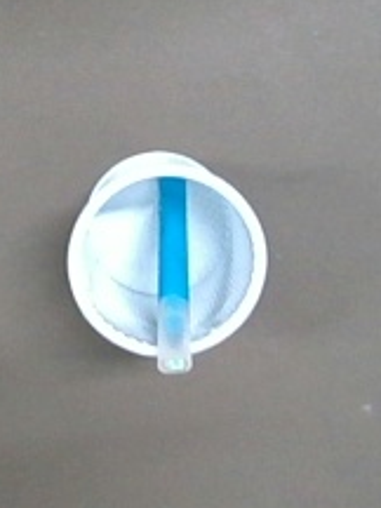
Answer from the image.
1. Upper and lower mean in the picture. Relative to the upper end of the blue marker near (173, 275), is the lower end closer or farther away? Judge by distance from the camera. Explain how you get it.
Ends: lower (173, 372); upper (173, 177)
Axis, upper to lower (right, down, forward): x=0.02, y=0.82, z=-0.57
Result: Closer
